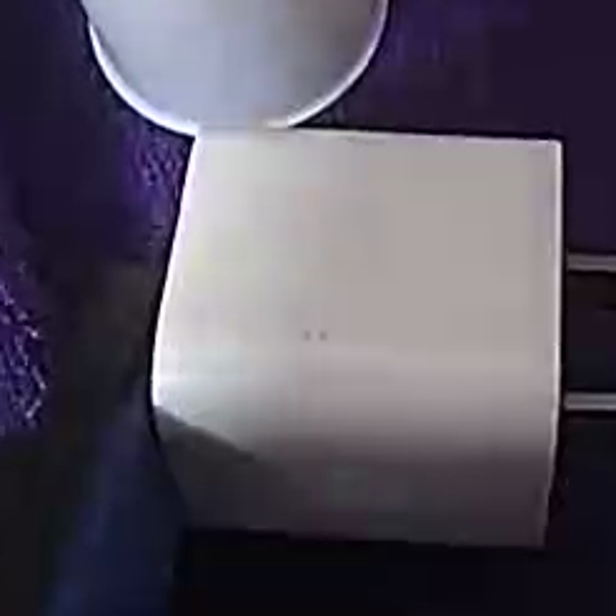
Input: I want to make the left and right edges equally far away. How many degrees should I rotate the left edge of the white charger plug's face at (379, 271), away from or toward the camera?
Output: Turn it toward the camera by 1°.
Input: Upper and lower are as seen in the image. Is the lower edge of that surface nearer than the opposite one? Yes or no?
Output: Yes.
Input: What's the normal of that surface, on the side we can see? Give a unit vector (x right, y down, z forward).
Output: [-0.05, -0.42, -0.91]
